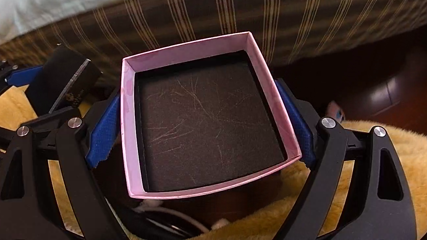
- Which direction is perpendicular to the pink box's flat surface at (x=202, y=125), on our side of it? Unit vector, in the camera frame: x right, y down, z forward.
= (-0.07, -0.37, -0.93)
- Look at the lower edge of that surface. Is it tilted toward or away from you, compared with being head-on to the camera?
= toward
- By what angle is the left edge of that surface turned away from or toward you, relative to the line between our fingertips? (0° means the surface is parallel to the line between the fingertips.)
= 8° away
